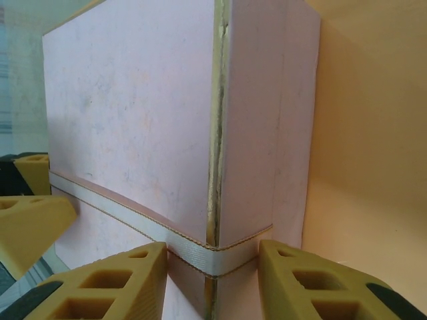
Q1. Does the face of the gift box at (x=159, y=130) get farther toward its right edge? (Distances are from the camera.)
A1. no

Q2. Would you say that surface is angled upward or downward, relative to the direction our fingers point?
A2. upward

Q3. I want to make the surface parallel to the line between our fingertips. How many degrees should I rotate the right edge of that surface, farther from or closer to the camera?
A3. turn it farther from the camera by 41 deg

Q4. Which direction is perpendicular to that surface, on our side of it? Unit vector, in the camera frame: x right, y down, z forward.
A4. x=-0.67, y=0.09, z=-0.74

